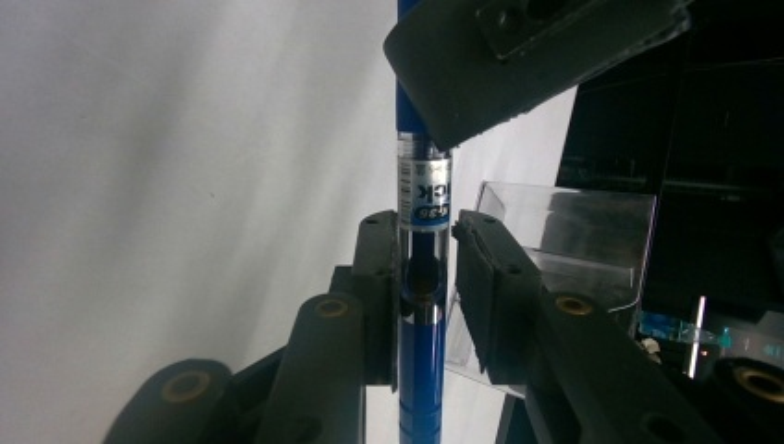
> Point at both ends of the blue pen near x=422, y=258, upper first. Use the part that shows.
x=421, y=85 and x=423, y=443
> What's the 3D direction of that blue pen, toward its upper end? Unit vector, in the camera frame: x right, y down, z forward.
(-0.03, -0.95, -0.30)
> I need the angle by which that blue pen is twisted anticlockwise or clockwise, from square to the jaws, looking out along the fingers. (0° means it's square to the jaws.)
Anticlockwise by 2 degrees
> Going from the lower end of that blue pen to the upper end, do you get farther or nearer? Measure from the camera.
Nearer
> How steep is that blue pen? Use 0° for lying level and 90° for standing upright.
0 degrees
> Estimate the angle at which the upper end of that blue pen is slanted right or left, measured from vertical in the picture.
0 degrees
